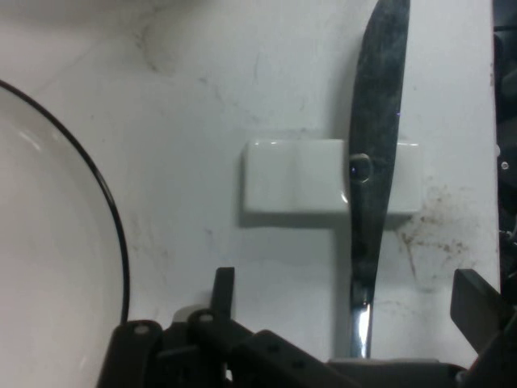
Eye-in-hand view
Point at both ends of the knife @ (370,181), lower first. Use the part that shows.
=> (357,357) and (384,0)
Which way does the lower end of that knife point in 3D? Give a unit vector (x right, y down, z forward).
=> (-0.04, 0.99, 0.16)
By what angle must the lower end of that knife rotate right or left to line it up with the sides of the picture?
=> turn it right by 4 degrees
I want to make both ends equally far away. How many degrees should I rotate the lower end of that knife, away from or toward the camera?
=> turn it toward the camera by 8 degrees
